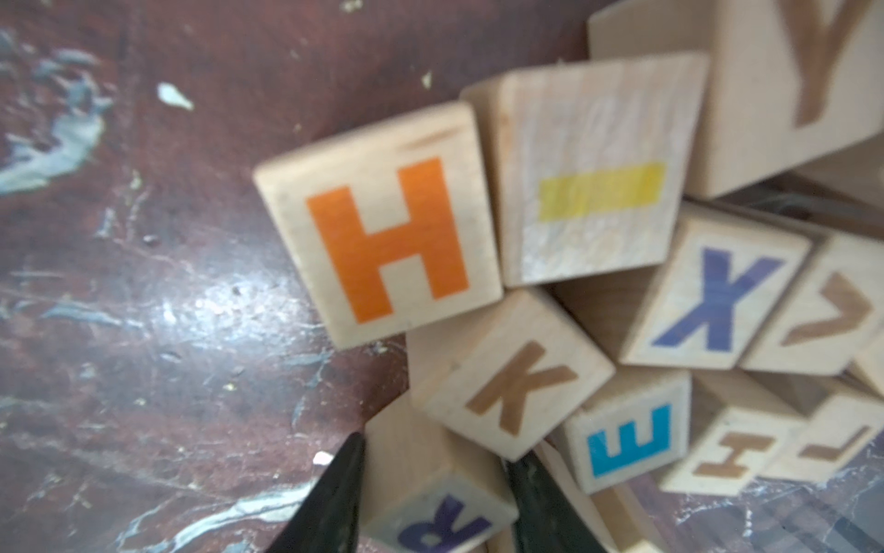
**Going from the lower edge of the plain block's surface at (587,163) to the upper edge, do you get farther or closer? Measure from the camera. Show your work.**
Normal (right, down, forward): x=0.15, y=0.43, z=-0.89
Result: Closer

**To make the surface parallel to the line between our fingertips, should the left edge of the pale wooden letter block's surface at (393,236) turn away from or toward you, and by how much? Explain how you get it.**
Normal (right, down, forward): x=0.15, y=0.43, z=-0.89
Line between the fingertips: x=1.00, y=0.01, z=0.02
Result: Turn it away from me by 8°

